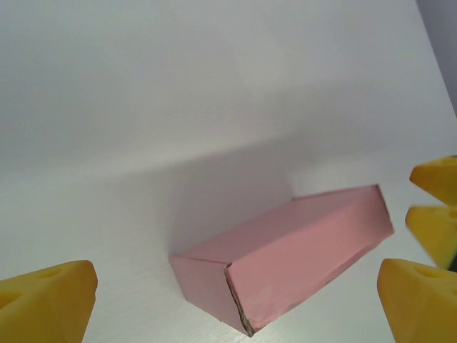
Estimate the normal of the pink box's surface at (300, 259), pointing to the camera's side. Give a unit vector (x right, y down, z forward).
(0.45, -0.24, -0.86)

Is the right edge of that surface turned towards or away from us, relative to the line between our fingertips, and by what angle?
Away by 28°.

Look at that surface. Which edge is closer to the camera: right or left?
Left.

